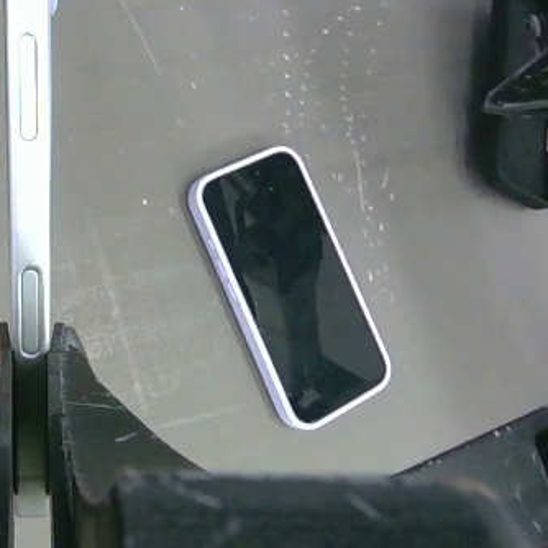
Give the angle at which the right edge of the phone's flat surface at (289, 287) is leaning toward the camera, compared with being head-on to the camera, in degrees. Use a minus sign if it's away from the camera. -37
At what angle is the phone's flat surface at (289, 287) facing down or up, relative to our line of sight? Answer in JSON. {"direction": "up", "degrees": 7}
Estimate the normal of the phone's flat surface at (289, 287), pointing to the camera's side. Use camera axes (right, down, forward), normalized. [0.58, -0.12, -0.81]
